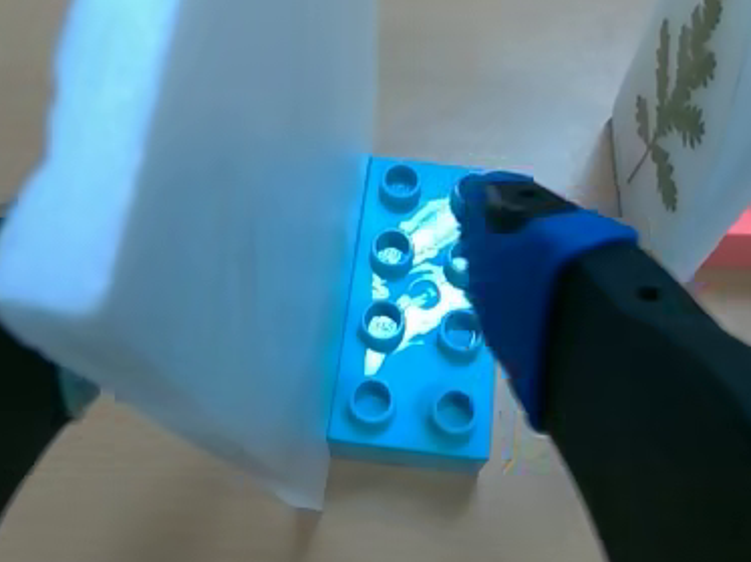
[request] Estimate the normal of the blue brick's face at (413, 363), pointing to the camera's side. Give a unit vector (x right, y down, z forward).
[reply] x=-0.03, y=-0.34, z=-0.94
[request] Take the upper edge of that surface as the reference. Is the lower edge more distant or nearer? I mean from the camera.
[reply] nearer
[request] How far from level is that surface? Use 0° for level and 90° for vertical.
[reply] 0 deg
